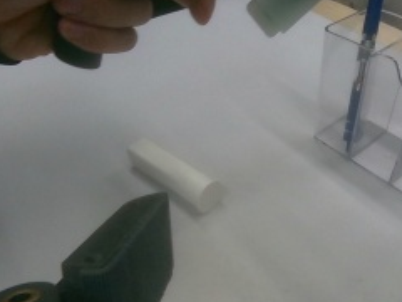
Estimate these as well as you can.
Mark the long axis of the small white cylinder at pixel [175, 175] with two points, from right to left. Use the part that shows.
[219, 202] and [130, 146]
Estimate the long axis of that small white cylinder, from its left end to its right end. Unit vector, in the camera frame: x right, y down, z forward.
x=0.67, y=0.37, z=-0.64
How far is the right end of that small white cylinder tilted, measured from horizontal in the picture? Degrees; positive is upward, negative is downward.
-32
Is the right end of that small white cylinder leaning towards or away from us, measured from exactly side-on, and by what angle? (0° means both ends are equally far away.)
42 degrees towards us
